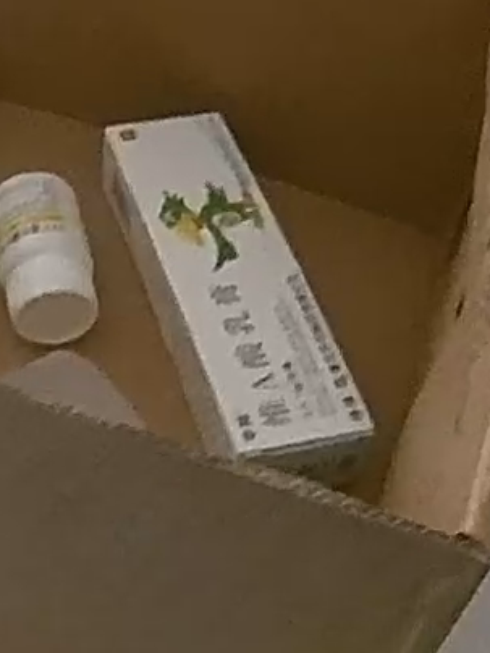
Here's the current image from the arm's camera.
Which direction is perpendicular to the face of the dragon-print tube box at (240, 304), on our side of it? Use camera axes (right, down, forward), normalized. x=0.15, y=-0.64, z=-0.76
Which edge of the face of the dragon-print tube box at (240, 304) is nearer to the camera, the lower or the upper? Lower
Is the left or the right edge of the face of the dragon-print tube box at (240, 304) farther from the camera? Right
